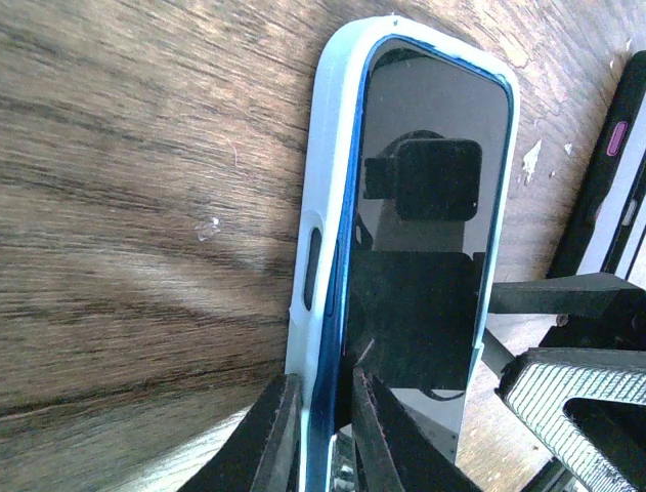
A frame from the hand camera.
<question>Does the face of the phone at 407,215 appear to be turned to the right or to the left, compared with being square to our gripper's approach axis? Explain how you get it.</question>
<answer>Normal (right, down, forward): [0.60, 0.22, -0.77]
Fingers: [0.00, -0.41, 0.91]
Result: Right.</answer>
